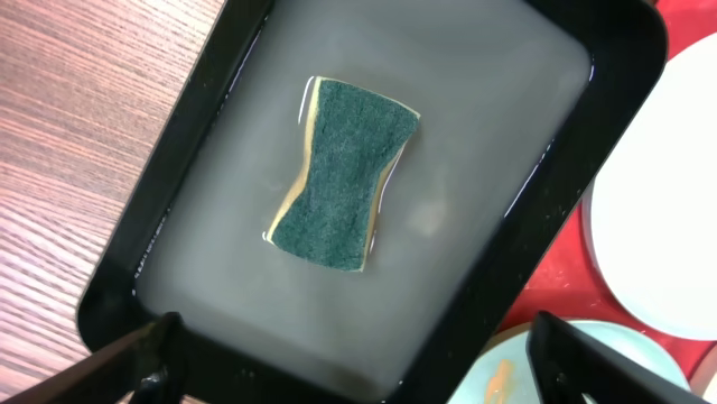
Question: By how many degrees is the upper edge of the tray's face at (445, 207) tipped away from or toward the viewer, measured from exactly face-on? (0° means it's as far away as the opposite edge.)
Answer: 12° toward

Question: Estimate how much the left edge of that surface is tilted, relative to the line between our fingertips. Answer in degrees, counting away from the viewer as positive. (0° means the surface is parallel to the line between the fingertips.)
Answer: -6

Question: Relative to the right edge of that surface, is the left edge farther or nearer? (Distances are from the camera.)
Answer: nearer

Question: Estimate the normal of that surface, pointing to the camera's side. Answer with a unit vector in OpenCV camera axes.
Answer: x=0.10, y=0.18, z=-0.98

